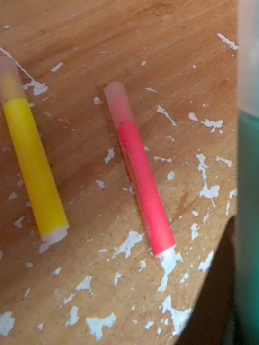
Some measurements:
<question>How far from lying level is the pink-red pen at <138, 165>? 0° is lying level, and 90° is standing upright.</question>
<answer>0 degrees</answer>
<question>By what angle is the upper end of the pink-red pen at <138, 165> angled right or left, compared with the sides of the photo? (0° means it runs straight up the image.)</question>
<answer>Left by 18 degrees</answer>
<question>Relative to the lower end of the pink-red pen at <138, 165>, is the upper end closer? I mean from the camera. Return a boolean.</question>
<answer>False</answer>
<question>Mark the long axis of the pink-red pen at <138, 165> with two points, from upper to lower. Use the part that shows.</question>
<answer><111, 82> and <167, 255></answer>
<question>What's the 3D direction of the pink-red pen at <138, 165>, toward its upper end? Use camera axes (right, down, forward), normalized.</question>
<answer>x=-0.35, y=-0.92, z=0.20</answer>
